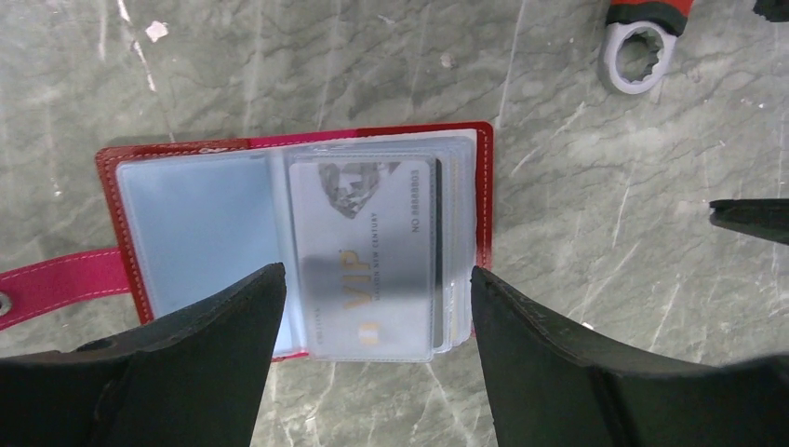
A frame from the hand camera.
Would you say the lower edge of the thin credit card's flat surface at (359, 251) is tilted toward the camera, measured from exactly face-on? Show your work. Normal (right, down, forward): x=-0.02, y=0.31, z=-0.95
Result: No
